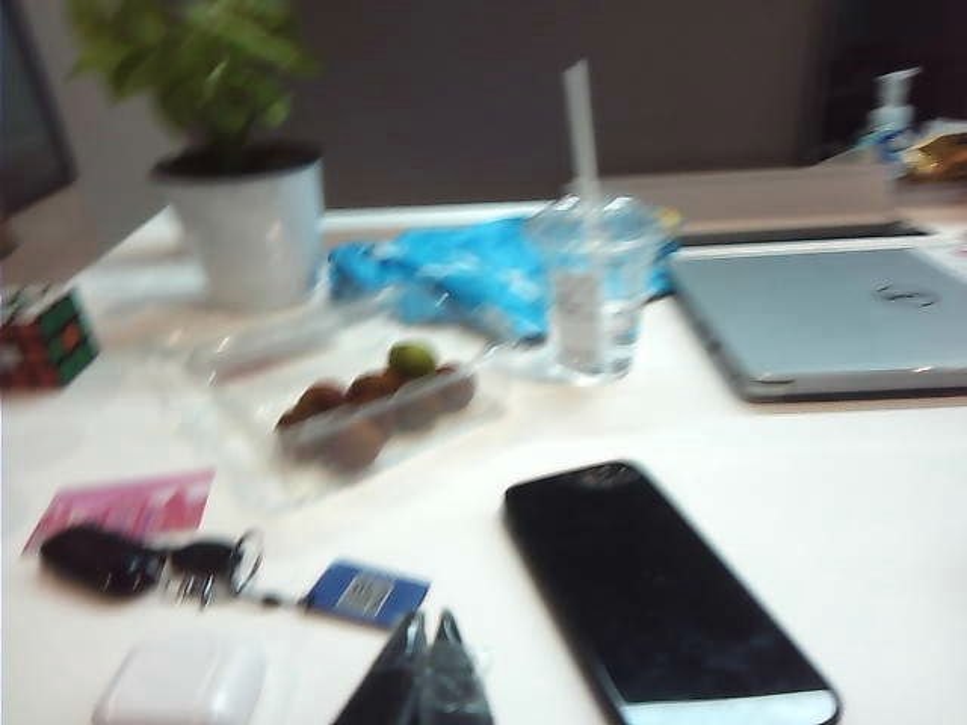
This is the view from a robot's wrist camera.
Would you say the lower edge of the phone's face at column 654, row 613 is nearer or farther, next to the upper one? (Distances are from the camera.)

Nearer.

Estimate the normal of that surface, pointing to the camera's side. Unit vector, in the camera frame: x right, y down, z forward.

[-0.04, -0.88, -0.48]

